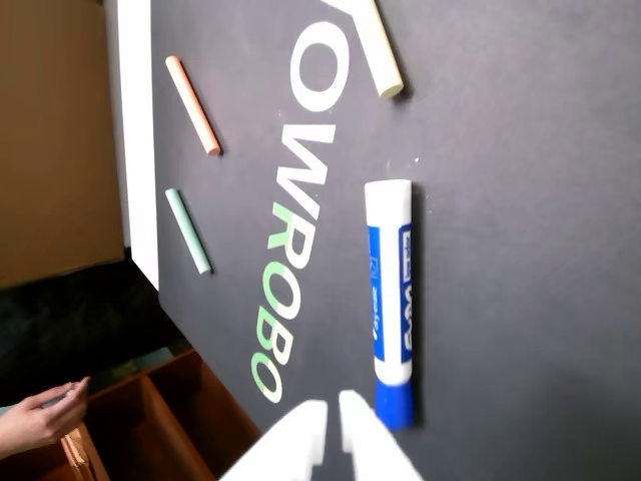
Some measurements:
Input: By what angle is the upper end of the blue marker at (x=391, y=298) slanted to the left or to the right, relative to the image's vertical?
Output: 1 deg to the left
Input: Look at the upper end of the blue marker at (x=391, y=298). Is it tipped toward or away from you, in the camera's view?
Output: toward me
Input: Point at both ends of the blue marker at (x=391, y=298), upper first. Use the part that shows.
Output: (x=390, y=180) and (x=392, y=429)
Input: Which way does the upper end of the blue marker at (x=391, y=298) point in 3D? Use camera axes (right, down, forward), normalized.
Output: [-0.06, -0.97, -0.24]
